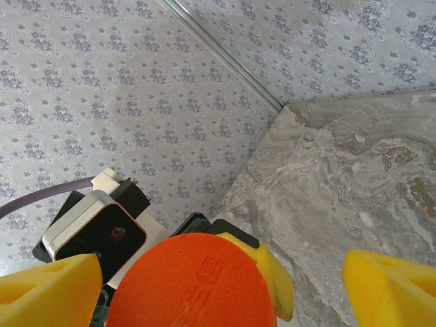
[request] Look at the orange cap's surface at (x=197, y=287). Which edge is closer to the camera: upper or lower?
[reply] The lower edge.
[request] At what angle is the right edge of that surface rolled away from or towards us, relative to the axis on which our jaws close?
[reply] 1° towards us.
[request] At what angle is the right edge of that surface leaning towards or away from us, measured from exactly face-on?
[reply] 6° towards us.
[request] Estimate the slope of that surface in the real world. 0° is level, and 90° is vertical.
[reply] 47°.
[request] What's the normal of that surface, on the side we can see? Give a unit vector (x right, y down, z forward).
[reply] [-0.03, -0.68, -0.73]
